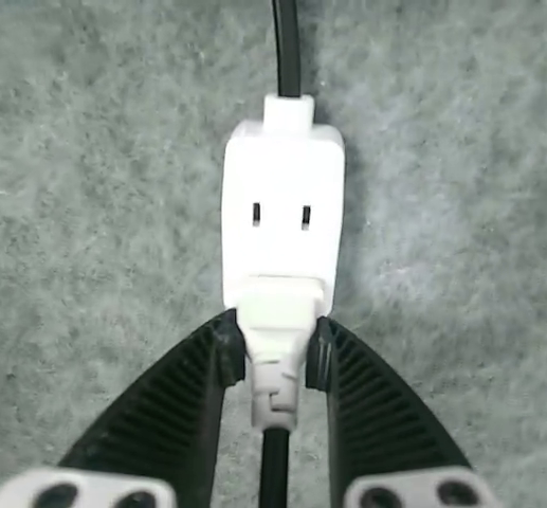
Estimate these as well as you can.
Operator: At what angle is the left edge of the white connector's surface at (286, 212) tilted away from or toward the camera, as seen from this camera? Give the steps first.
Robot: Normal (right, down, forward): x=-0.04, y=0.39, z=-0.92
Result: away by 1 degree
